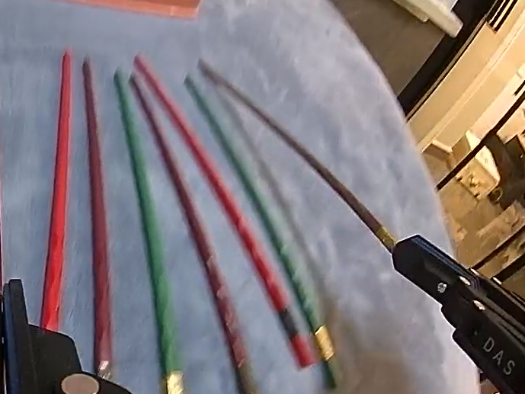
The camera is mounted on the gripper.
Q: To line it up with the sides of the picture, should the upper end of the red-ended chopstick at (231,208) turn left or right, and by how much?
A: turn it 29 degrees right
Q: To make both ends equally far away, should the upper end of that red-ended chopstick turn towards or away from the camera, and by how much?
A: turn it 15 degrees towards the camera
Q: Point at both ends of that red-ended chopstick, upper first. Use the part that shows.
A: (136,57) and (309,367)
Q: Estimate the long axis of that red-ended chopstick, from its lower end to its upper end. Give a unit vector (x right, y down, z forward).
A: [-0.52, -0.83, 0.20]
